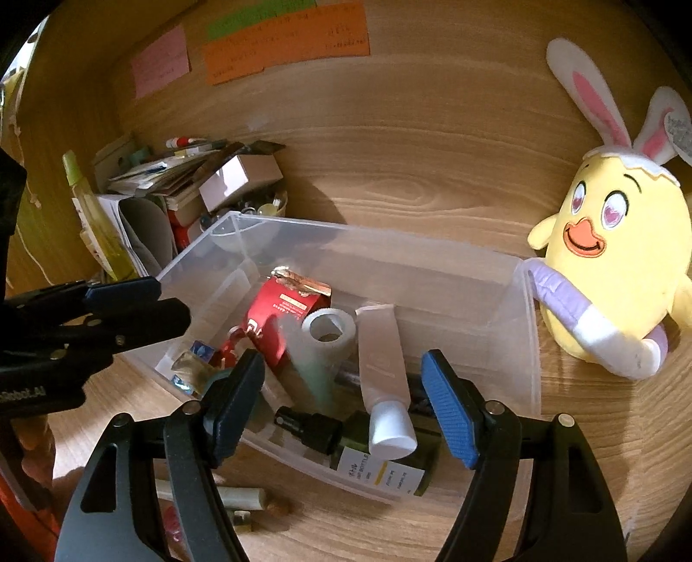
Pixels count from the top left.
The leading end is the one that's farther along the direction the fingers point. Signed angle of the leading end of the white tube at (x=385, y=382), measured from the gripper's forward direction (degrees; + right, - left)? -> 2
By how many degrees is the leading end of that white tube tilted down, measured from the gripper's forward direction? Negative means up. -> -4
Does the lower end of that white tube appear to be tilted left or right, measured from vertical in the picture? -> right
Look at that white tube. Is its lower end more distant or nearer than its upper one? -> nearer
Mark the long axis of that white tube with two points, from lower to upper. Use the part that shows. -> (x=396, y=459) and (x=372, y=305)
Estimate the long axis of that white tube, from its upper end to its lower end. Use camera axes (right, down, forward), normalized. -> [-0.02, 0.30, -0.95]
